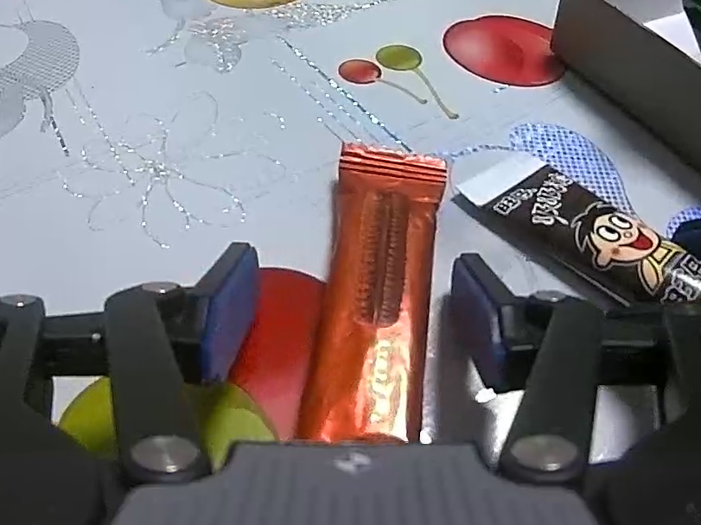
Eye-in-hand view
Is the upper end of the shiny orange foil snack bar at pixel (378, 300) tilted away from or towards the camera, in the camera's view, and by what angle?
37° away
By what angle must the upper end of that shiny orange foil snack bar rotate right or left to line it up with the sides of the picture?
turn it 7° left
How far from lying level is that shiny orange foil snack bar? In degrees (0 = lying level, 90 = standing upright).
0°
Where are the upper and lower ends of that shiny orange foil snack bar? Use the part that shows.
(396, 150) and (359, 448)
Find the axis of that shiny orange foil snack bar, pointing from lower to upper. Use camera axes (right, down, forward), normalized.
x=0.13, y=-0.78, z=0.61
